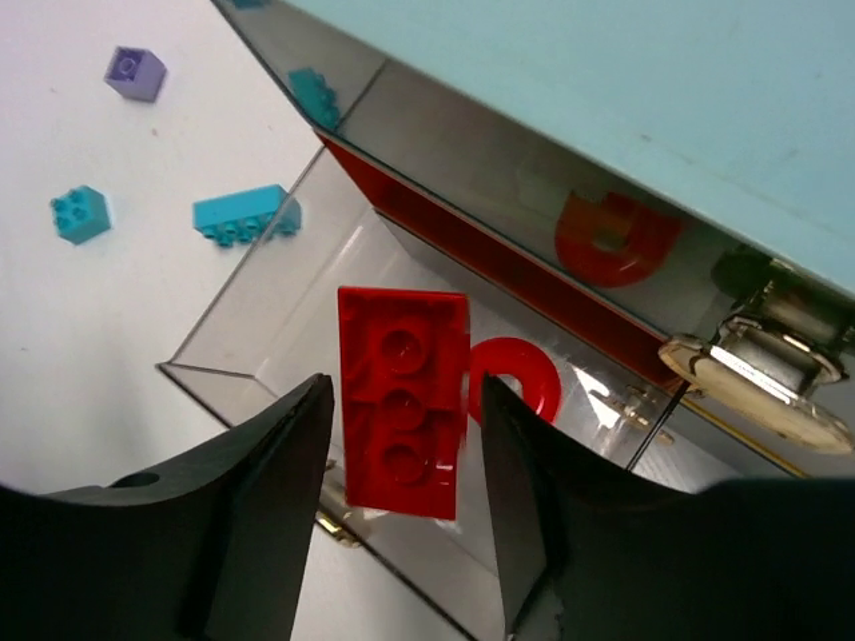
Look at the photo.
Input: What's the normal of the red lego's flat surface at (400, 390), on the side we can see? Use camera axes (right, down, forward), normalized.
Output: [-0.13, 0.07, -0.99]
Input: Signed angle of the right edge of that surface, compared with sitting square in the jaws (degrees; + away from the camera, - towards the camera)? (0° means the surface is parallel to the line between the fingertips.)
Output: -8
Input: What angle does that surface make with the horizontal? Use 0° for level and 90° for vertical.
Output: 17°
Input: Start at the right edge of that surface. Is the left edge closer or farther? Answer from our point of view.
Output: Farther
